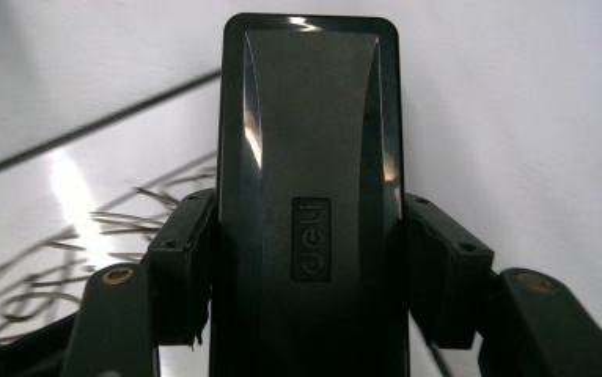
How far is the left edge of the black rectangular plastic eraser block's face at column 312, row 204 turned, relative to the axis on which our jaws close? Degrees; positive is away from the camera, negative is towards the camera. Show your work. Normal (right, down, forward): x=0.10, y=-0.13, z=-0.99
Line between the fingertips: x=0.99, y=0.01, z=0.10
Result: 0
